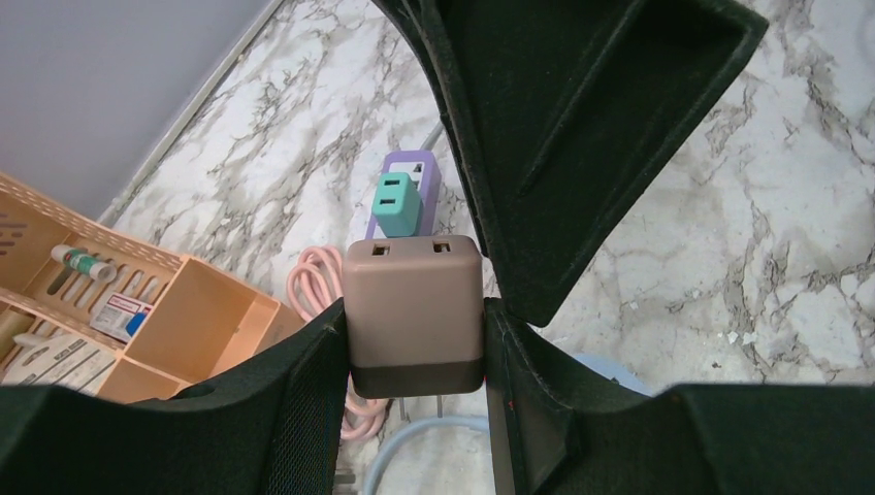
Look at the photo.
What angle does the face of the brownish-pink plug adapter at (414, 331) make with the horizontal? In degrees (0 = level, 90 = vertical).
45°.

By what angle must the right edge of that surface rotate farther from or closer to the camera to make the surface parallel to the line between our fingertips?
Turn it closer to the camera by 1°.

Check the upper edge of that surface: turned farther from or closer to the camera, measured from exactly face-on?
Closer to the camera.

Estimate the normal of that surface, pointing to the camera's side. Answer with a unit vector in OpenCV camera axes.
[0.02, 0.24, -0.97]

